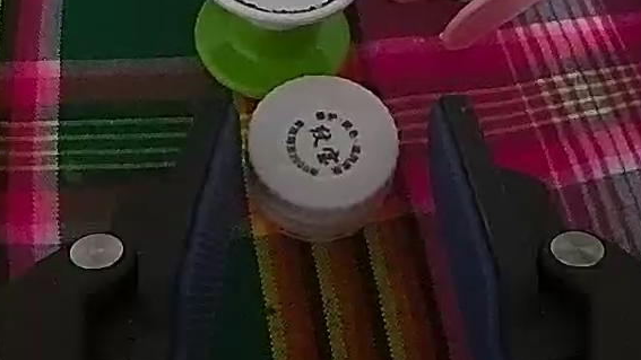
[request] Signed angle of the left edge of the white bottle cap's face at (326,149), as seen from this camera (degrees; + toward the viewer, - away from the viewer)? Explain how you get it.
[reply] Normal (right, down, forward): (0.07, -0.32, -0.95)
Result: 5
